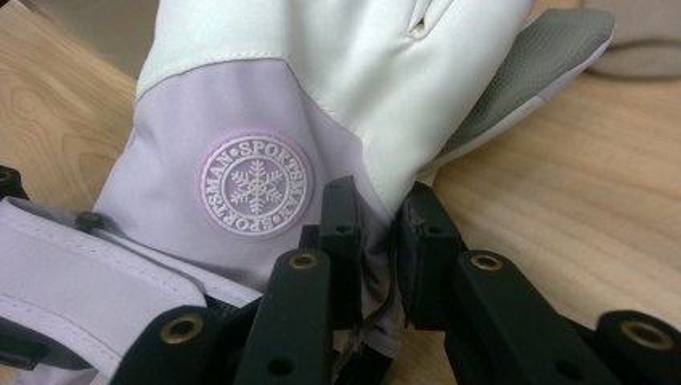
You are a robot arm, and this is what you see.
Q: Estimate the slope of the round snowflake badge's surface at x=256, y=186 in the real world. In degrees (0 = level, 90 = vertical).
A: 38°
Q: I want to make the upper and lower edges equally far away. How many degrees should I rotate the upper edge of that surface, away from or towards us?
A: Turn it away from us by 8°
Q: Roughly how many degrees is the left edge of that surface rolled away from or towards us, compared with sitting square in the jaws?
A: 0°
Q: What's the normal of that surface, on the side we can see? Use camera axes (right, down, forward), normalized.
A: x=0.01, y=0.15, z=-0.99
